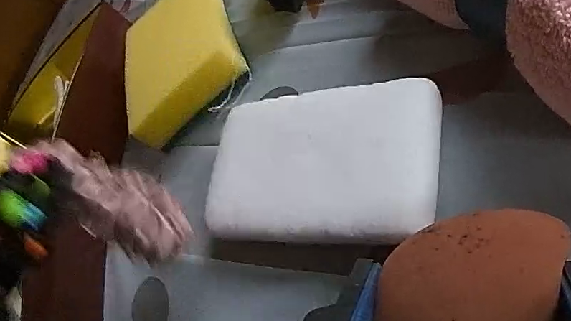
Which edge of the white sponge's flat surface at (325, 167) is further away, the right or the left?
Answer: The left edge
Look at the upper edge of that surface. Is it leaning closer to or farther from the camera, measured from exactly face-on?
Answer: Farther from the camera
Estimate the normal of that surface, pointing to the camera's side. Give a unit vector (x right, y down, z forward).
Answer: (-0.59, -0.36, -0.73)
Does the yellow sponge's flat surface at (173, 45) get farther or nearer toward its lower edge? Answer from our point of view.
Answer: Nearer
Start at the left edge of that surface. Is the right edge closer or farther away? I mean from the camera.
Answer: Closer
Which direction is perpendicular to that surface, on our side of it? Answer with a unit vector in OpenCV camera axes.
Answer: (-0.54, -0.39, -0.75)
